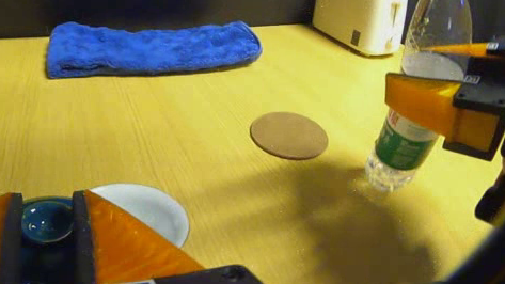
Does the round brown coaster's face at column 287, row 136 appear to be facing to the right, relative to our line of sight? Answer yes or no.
yes
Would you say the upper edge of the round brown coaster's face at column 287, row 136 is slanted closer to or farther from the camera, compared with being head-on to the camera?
farther from the camera
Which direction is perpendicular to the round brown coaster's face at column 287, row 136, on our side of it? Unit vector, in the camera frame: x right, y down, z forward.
(0.25, -0.76, -0.60)
